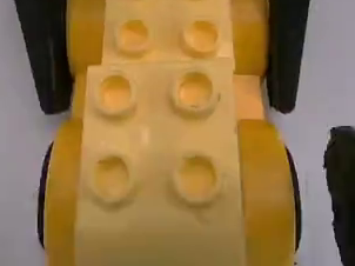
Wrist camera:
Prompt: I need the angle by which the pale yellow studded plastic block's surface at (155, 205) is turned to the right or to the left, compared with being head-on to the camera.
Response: to the left by 3°

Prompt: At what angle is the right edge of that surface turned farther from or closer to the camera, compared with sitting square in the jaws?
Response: closer to the camera by 3°

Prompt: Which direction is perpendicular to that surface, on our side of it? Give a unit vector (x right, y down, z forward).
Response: x=0.00, y=-0.21, z=-0.98

